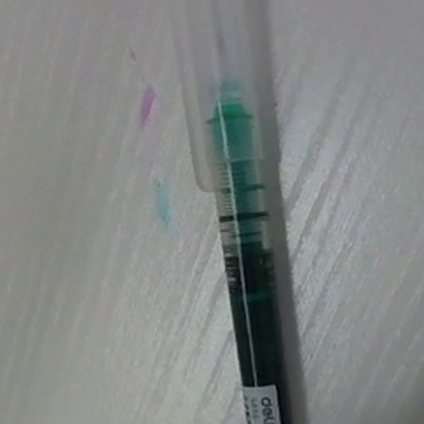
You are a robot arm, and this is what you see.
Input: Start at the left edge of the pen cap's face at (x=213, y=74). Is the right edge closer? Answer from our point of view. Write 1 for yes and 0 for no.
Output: 1
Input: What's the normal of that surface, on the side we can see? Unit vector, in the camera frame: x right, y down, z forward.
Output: [-0.38, 0.01, -0.92]
